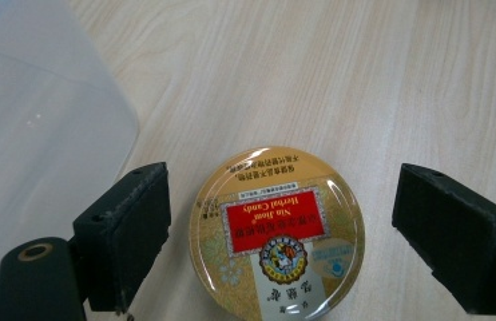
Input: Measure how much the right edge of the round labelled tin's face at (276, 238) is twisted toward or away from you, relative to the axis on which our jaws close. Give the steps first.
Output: Normal (right, down, forward): [0.00, -0.33, -0.94]
Line between the fingertips: [1.00, 0.00, -0.03]
Result: 2 degrees away from me
